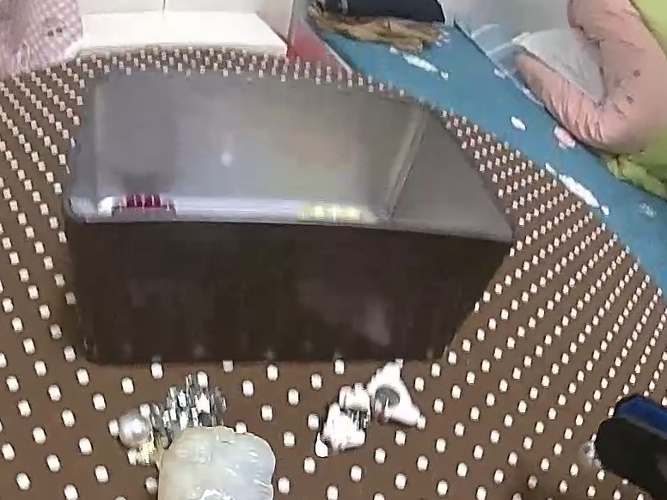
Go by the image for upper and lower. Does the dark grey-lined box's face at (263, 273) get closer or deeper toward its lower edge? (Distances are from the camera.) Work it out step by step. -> Normal (right, down, forward): [0.22, 0.68, -0.70]
Result: Deeper.
